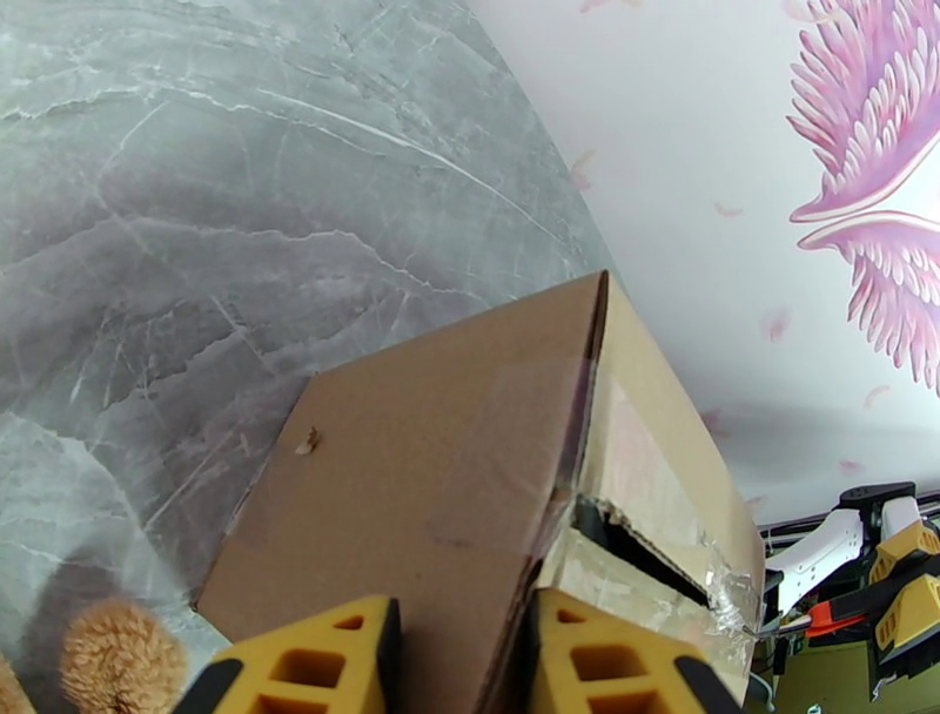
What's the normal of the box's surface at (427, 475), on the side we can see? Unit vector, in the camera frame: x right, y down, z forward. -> x=-0.64, y=-0.62, z=-0.46
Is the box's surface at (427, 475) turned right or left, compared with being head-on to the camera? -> left
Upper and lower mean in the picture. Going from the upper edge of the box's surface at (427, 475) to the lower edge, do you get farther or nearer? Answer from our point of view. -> nearer
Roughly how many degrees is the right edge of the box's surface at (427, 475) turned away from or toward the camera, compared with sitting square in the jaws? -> 41 degrees toward
